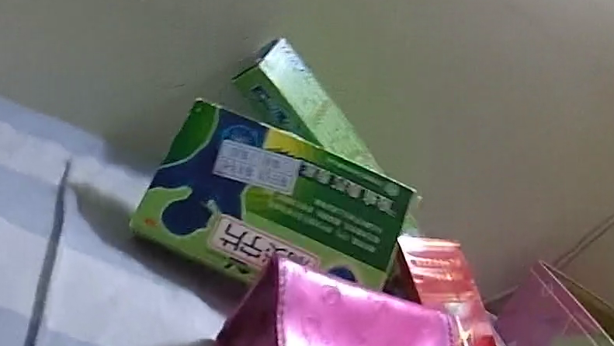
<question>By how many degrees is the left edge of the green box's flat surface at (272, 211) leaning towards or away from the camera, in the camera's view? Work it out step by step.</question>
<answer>Normal (right, down, forward): x=0.01, y=-0.16, z=-0.99
Result: Away by 3 degrees</answer>
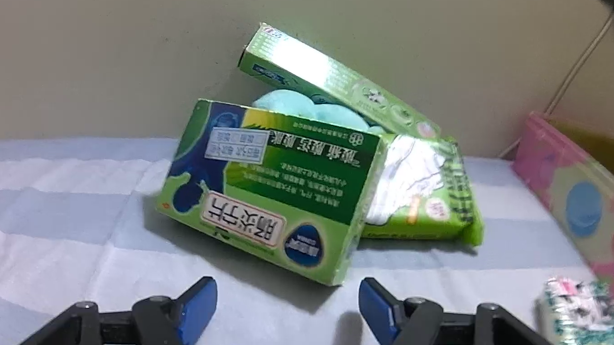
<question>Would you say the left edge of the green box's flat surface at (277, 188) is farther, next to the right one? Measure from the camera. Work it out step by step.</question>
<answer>Normal (right, down, forward): x=-0.26, y=-0.22, z=-0.94
Result: Yes</answer>
